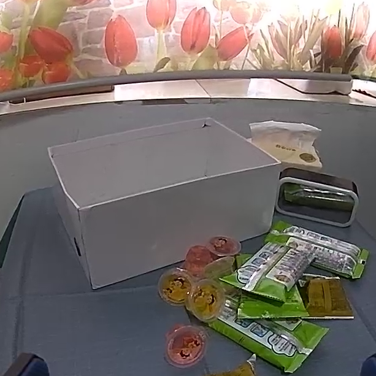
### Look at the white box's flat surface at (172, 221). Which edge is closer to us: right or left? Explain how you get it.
Normal (right, down, forward): x=0.47, y=0.43, z=-0.77
Result: the left edge

